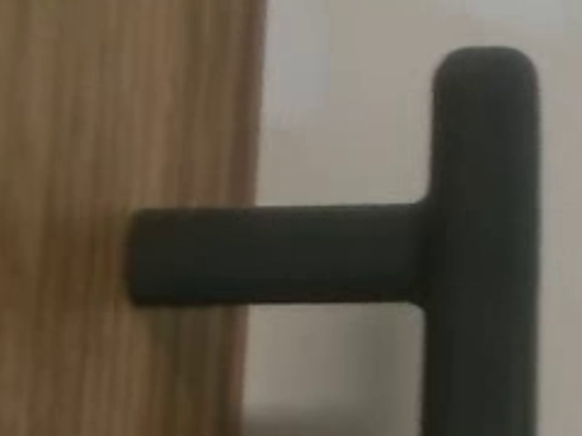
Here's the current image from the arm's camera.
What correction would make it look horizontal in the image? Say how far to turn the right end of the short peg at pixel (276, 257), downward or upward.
Turn it down by 3°.
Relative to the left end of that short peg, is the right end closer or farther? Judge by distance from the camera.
Closer.
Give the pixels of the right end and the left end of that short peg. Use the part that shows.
(425, 250) and (124, 265)
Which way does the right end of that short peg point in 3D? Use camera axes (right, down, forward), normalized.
x=0.96, y=-0.06, z=-0.26
